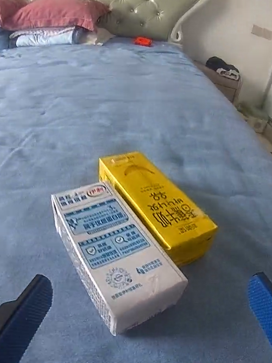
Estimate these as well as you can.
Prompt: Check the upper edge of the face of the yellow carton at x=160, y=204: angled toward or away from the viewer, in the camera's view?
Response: away

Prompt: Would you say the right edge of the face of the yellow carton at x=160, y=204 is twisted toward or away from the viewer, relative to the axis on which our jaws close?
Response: away

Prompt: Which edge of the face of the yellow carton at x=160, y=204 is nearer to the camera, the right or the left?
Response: left

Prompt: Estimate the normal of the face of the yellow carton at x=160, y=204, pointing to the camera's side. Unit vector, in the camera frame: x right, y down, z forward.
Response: x=0.14, y=-0.80, z=-0.58

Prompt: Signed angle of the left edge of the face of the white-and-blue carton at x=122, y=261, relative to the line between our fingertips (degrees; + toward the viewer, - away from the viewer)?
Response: 7

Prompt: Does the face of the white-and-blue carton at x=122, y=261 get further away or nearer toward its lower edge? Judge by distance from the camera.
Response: nearer

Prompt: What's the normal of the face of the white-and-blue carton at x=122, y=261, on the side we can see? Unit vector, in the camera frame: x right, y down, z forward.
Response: x=0.10, y=-0.81, z=-0.58

